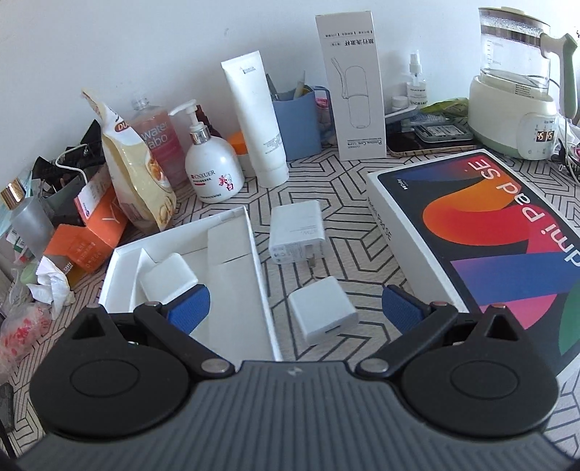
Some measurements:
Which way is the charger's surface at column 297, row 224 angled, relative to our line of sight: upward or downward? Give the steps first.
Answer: Normal (right, down, forward): x=-0.23, y=-0.70, z=-0.67
Result: Upward
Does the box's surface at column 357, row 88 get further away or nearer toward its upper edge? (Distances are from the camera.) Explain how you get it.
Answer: Normal (right, down, forward): x=-0.15, y=0.70, z=-0.70
Result: Nearer
